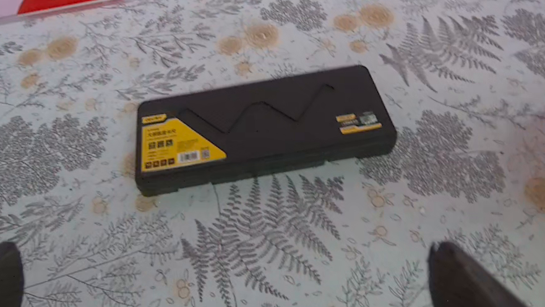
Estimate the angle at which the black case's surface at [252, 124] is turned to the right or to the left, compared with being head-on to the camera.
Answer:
4° left
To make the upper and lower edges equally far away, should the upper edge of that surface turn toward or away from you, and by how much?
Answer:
turn it 33° toward me
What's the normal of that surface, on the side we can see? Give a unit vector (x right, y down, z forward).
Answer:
(-0.01, -0.50, -0.87)
